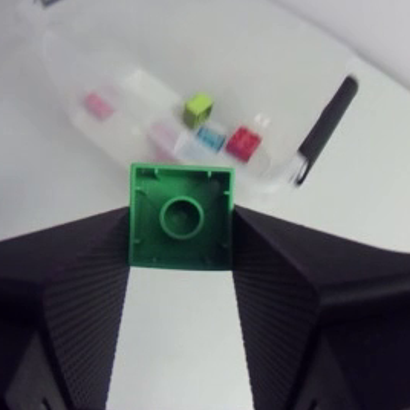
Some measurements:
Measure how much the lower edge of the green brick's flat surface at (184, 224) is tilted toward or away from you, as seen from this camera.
5 deg away from me.
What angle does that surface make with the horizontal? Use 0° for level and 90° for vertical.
25 deg.
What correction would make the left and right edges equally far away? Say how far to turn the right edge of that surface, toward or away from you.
Turn it 4 deg toward me.
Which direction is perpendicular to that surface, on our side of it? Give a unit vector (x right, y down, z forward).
(0.13, 0.03, -0.99)
